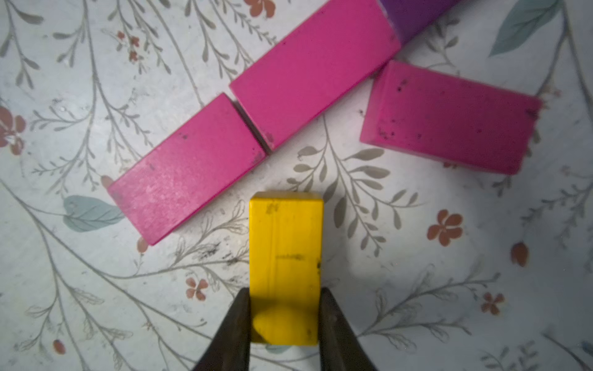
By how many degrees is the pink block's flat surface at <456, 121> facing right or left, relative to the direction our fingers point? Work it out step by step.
Normal (right, down, forward): [0.04, 0.16, -0.99]
Fingers: [-0.03, -0.46, 0.89]
Result: 0 degrees
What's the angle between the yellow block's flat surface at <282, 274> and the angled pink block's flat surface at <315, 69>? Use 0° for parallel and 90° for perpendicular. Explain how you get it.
Normal (right, down, forward): [0.05, 0.10, -0.99]
Other normal: [0.03, 0.12, -0.99]
Result: 2 degrees
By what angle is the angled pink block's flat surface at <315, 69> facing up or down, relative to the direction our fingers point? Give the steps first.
Normal (right, down, forward): [0.03, 0.12, -0.99]
Fingers: [-0.03, -0.46, 0.89]
Result: up by 20 degrees
